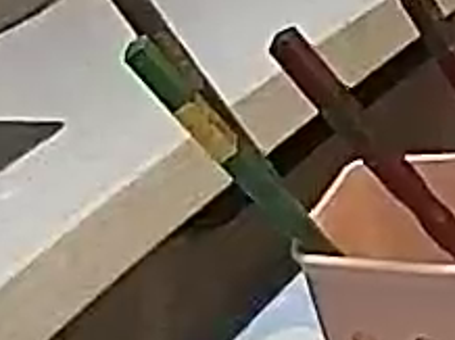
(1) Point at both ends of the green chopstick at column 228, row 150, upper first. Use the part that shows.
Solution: column 130, row 40 and column 329, row 258
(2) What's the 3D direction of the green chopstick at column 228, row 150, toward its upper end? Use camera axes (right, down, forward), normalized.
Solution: x=-0.62, y=-0.64, z=-0.46
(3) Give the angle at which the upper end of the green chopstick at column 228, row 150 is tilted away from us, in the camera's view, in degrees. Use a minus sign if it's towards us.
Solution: -27
